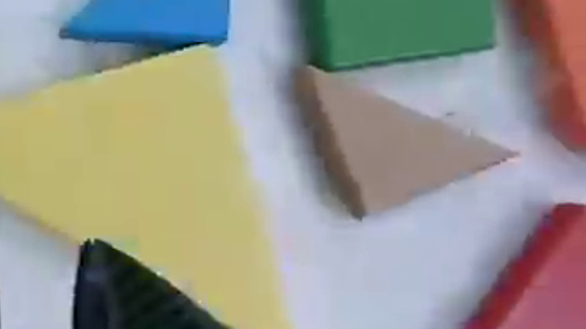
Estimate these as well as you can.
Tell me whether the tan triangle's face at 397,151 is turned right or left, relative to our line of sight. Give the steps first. Normal (right, down, forward): [0.33, -0.03, -0.94]
Result: right
